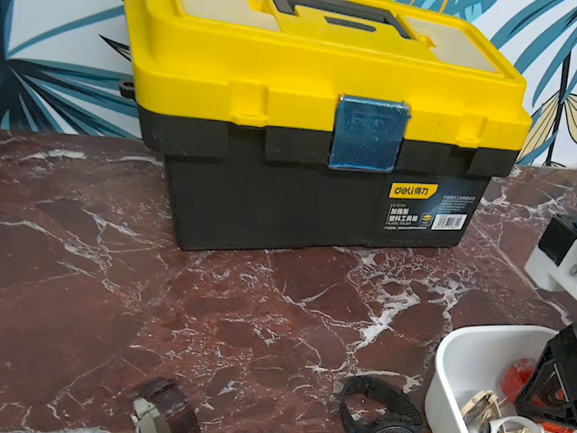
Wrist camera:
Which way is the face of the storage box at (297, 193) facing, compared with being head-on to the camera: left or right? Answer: right
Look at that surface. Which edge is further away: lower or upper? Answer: the lower edge
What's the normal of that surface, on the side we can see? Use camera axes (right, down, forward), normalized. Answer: [0.20, 0.70, -0.69]
